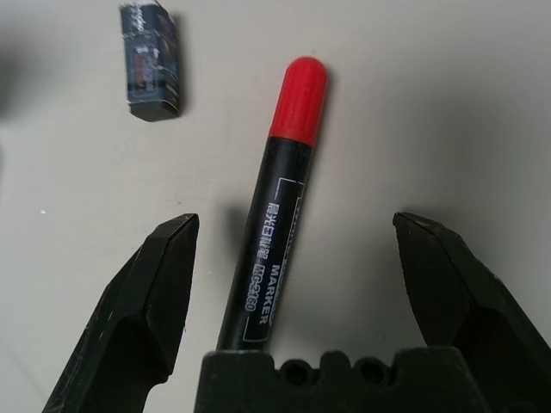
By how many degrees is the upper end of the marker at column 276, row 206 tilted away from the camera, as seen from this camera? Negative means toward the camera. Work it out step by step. Ends: upper column 312, row 58; lower column 240, row 354
Axis, lower to upper (right, down, forward): (0.24, -0.97, 0.00)
Result: 0
